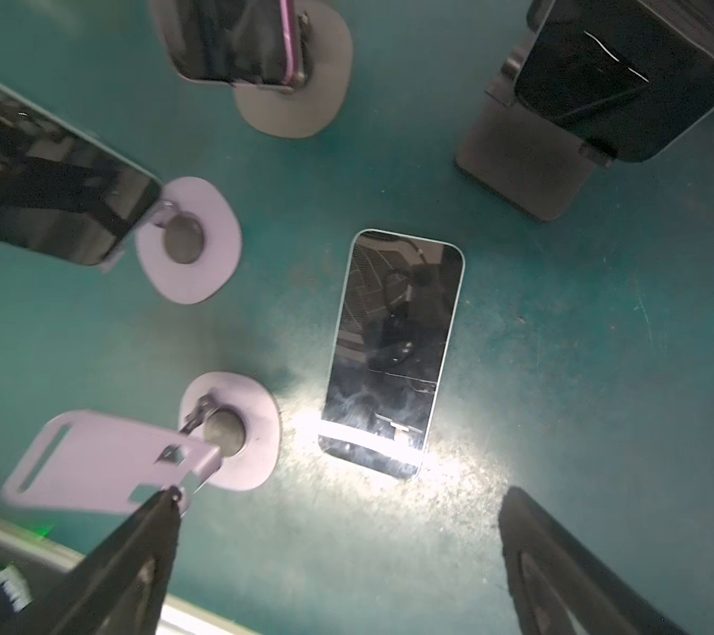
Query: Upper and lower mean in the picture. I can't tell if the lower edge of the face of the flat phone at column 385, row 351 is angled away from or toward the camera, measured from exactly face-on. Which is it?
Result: away
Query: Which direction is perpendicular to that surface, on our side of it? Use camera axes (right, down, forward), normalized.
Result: [-0.20, 0.09, -0.98]
